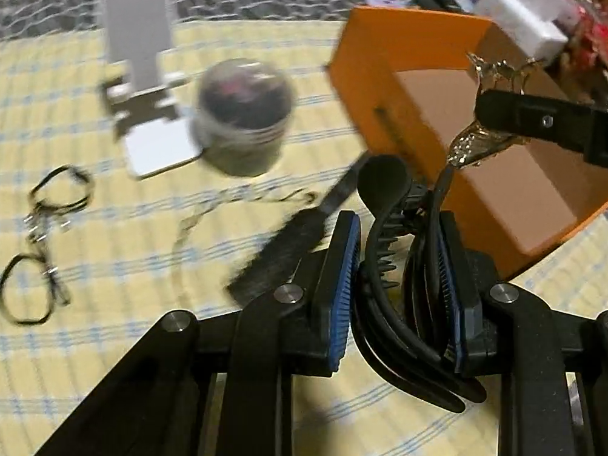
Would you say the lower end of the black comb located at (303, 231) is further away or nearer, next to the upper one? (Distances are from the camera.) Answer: nearer
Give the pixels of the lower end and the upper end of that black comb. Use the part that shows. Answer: (234, 302) and (372, 158)
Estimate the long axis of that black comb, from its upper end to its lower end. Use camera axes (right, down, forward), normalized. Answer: [-0.61, 0.63, -0.48]
